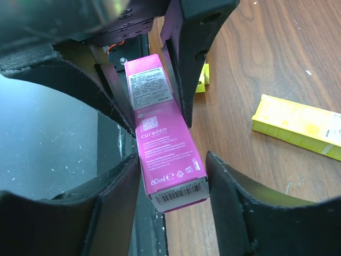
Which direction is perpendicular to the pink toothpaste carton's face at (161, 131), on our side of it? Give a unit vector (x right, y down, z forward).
x=-0.20, y=-0.66, z=-0.72
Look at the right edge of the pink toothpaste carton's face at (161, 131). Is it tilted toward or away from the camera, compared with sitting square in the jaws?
Toward.
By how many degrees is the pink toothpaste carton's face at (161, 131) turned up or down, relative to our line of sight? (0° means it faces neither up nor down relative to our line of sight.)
Up by 42 degrees.
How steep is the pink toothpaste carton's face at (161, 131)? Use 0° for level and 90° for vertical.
25 degrees.
